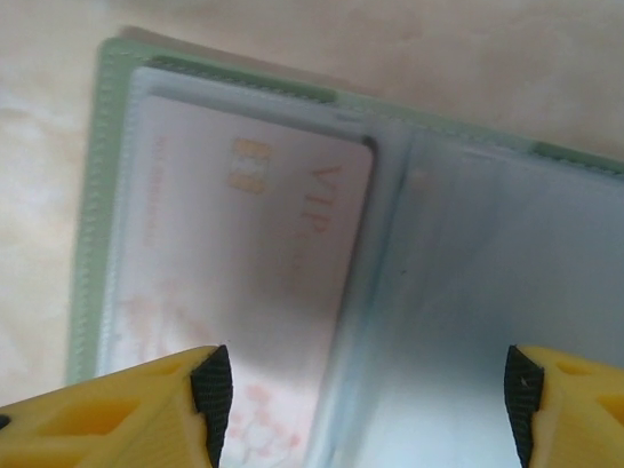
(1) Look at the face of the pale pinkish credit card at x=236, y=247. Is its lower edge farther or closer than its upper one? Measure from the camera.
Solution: Farther.
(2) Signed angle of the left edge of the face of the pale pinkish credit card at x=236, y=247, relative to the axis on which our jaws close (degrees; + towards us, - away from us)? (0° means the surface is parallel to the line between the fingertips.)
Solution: -9
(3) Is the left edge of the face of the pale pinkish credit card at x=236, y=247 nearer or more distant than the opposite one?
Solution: More distant.
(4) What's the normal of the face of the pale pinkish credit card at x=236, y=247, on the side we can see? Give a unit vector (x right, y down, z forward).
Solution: (-0.27, 0.21, -0.94)
